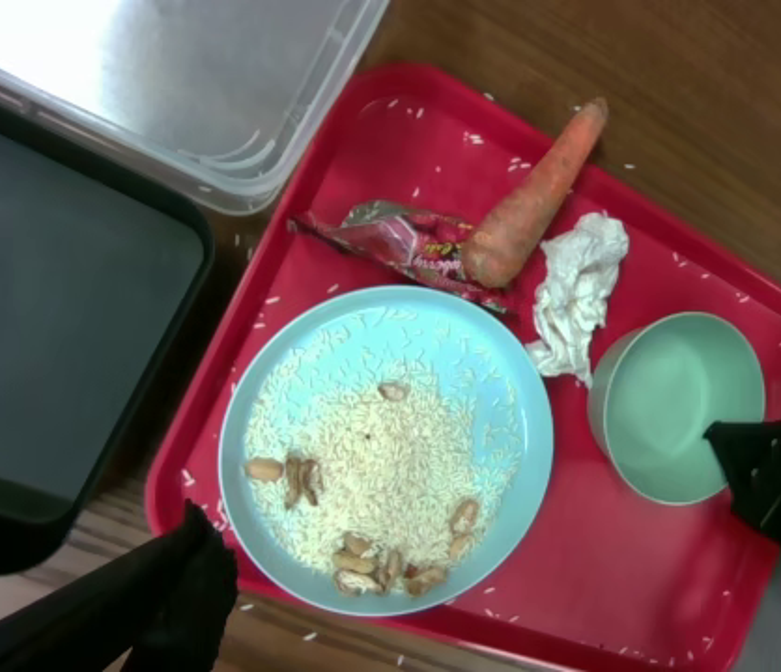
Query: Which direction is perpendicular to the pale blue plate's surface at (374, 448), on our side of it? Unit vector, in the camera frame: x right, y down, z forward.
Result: x=0.15, y=0.02, z=-0.99
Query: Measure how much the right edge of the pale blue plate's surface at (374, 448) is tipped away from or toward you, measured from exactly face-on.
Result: 7 deg away
